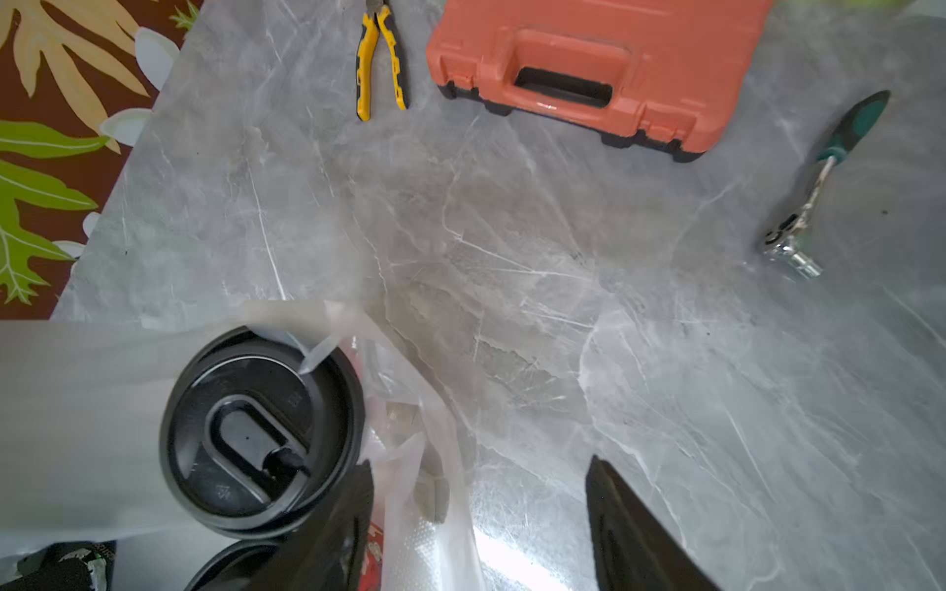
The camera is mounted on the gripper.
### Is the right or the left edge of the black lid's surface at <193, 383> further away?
Left.

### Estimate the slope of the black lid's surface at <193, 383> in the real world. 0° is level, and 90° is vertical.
8 deg.

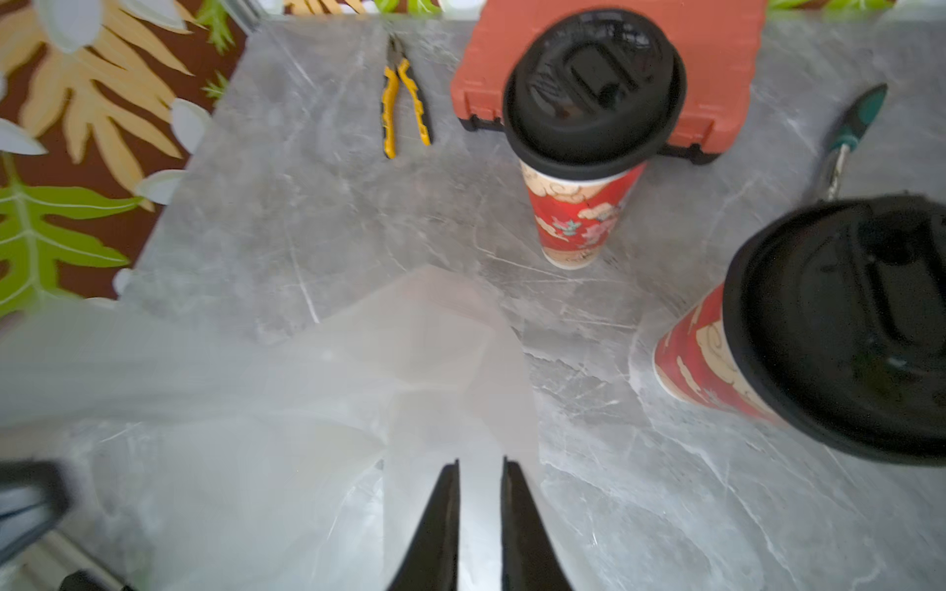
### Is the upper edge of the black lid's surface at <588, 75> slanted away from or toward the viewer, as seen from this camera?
Away.

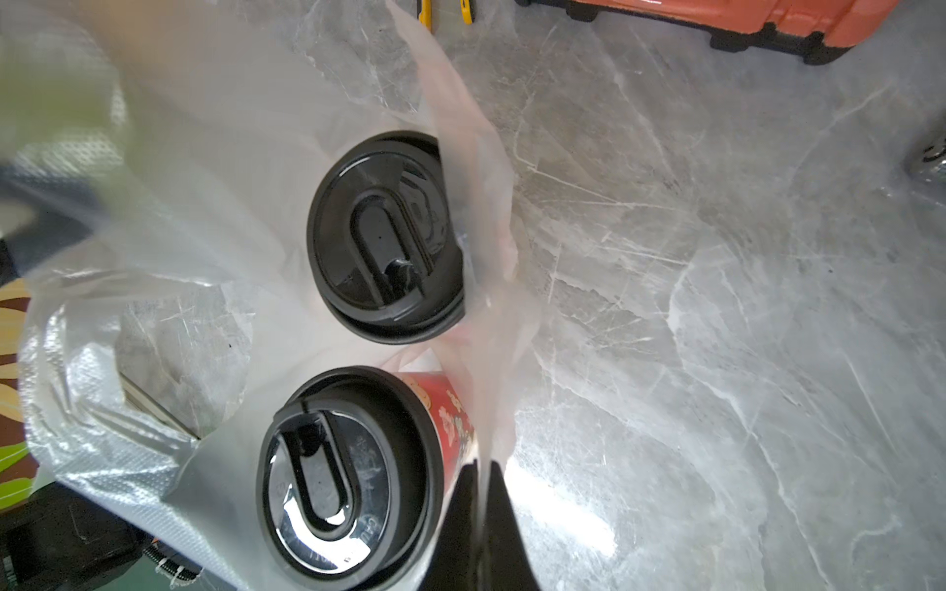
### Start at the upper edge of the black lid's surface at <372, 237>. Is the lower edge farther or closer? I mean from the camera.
Closer.

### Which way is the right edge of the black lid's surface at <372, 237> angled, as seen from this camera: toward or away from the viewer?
Toward.

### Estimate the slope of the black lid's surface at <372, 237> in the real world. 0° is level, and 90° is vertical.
2 deg.

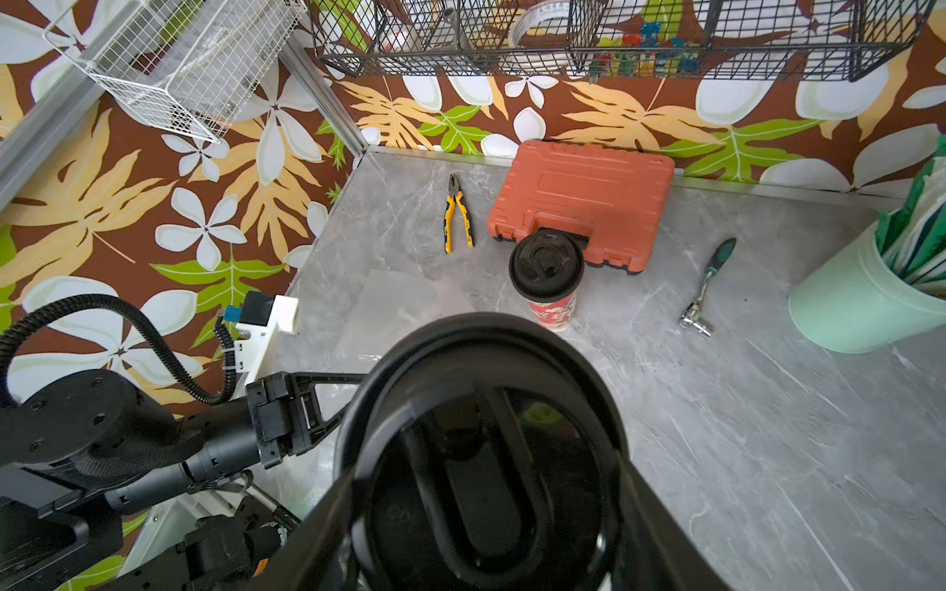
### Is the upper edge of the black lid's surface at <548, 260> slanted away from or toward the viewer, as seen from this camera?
Away.

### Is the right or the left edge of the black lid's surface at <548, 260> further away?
Left.

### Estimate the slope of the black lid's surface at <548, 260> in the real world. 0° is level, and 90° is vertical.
3 deg.

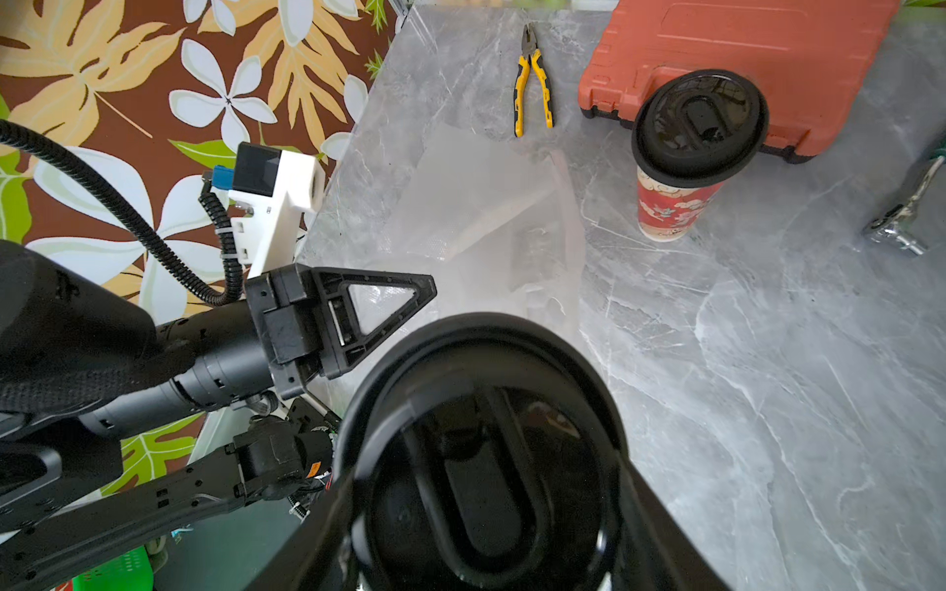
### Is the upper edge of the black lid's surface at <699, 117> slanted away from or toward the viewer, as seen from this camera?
Away.

